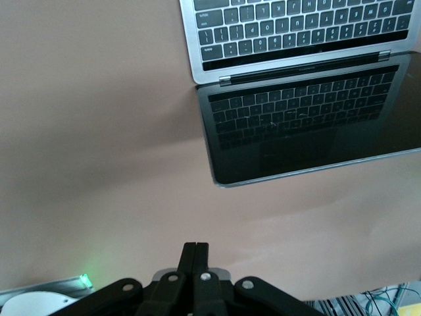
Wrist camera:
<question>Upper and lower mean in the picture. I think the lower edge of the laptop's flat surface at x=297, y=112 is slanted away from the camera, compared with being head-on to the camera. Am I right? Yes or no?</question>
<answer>no</answer>
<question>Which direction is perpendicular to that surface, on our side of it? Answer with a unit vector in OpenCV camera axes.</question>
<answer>[-0.12, -0.80, -0.59]</answer>
